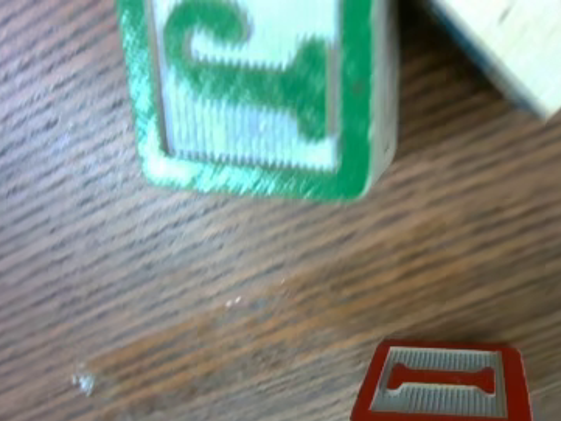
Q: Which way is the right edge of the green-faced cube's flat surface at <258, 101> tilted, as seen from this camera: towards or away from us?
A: Towards
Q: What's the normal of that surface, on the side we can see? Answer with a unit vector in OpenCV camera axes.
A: (-0.31, 0.23, -0.92)
